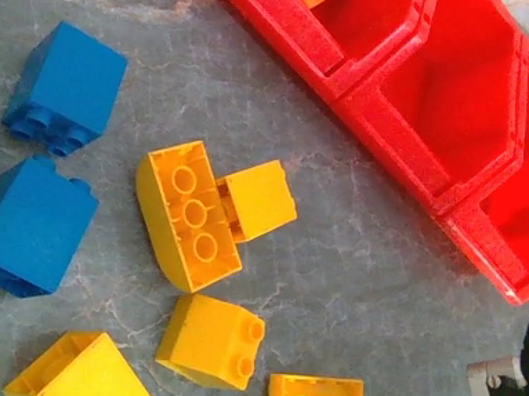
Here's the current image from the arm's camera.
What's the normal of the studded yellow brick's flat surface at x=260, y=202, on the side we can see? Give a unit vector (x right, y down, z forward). (0.68, -0.19, -0.71)
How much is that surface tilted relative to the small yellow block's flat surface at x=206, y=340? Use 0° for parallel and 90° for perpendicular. 48 degrees.
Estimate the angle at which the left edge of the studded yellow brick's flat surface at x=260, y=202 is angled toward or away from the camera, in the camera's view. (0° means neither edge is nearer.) 43 degrees toward.
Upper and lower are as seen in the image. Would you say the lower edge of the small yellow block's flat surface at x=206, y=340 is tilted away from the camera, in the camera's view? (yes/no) No.
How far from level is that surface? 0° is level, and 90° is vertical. 48 degrees.
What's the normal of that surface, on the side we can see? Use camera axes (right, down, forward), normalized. (-0.05, -0.49, -0.87)
